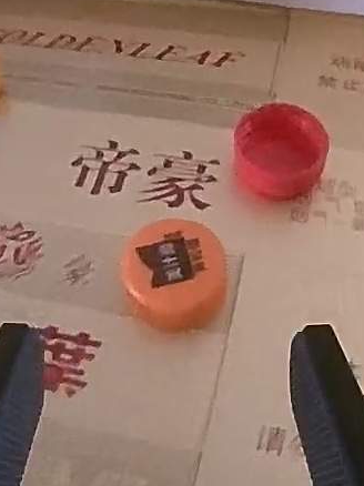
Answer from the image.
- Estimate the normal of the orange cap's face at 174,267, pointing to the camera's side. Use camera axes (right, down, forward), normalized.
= x=-0.04, y=-0.50, z=-0.87
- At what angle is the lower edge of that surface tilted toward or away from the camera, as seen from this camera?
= toward by 28°
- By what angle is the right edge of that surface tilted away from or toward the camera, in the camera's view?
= toward by 3°
